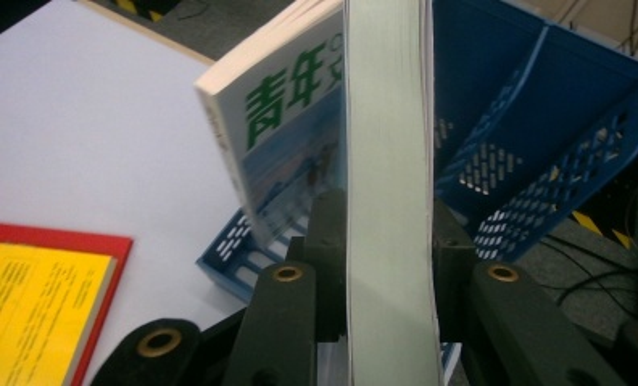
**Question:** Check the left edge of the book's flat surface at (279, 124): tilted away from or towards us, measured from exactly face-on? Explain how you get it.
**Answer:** Normal (right, down, forward): (0.74, 0.59, -0.32)
Result: towards

